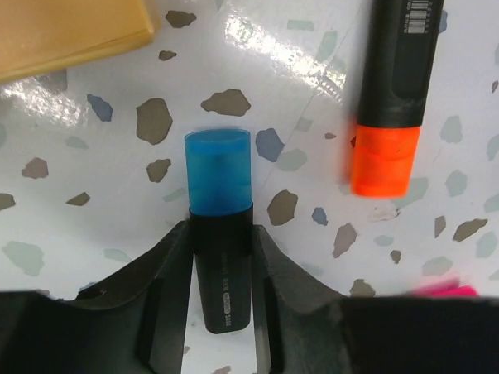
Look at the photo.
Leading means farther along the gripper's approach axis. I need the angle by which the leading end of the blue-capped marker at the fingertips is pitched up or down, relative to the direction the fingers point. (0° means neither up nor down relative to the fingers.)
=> Up by 65°.
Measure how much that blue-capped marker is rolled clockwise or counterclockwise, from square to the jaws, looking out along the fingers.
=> Counterclockwise by 2°.
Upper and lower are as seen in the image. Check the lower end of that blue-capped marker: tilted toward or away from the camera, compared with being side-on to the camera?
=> Away.
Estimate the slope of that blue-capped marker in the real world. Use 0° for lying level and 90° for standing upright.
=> 0°.
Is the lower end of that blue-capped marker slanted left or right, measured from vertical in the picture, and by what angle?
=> Right by 3°.
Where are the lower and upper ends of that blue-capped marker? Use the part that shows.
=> (227,332) and (217,129)
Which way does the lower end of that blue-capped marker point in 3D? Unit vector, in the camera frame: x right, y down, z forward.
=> (0.01, 0.91, 0.42)
